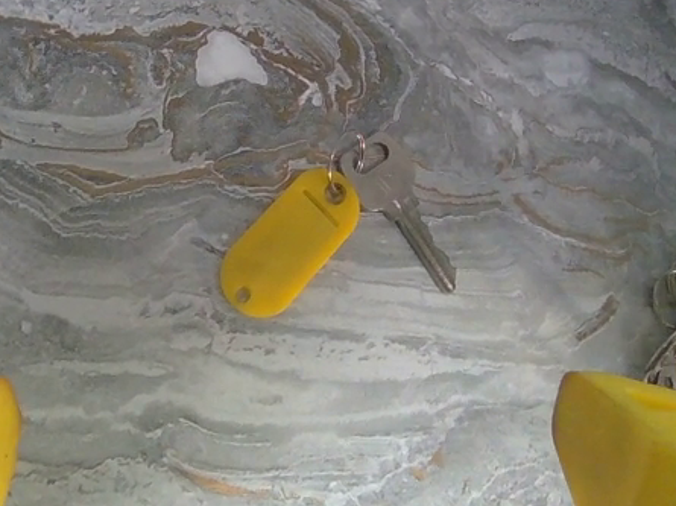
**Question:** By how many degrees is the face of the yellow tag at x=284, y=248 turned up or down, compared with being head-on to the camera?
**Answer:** 8° up

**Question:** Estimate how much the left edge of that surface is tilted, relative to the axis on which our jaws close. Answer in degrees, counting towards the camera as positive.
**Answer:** 21

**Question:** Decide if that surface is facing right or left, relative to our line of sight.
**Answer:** right

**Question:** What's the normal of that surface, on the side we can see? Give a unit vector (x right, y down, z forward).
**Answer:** x=0.44, y=-0.12, z=-0.89

